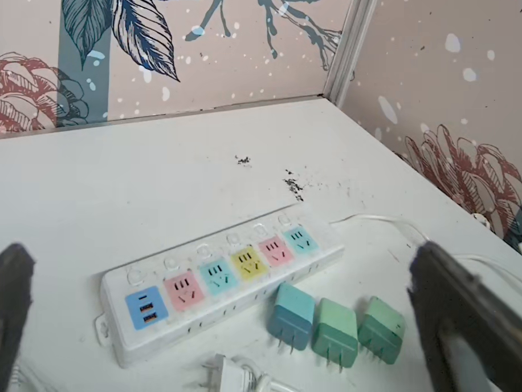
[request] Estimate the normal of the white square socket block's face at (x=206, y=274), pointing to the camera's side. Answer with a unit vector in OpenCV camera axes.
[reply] (0.26, -0.73, -0.64)
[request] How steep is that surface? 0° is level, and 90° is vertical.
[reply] 1°
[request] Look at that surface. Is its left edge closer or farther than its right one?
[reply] Closer
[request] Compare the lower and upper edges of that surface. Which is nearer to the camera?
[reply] Lower
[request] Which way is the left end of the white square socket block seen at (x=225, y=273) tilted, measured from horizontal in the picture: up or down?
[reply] Down
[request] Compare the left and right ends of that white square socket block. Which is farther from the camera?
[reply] Right
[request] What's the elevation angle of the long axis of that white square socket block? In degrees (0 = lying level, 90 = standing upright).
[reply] 0°
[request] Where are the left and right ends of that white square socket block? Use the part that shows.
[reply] (x=105, y=326) and (x=334, y=224)
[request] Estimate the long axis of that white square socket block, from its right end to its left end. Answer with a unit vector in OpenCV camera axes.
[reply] (-0.77, 0.24, -0.59)
